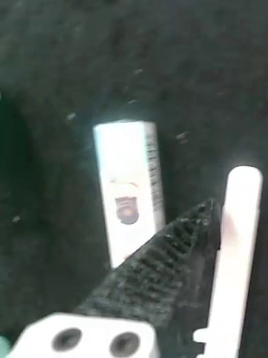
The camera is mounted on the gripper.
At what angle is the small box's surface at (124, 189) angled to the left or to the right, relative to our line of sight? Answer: 20 deg left
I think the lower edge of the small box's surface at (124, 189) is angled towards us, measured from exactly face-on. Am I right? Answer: no
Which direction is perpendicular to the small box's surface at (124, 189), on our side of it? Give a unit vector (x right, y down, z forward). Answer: (-0.32, 0.12, -0.94)
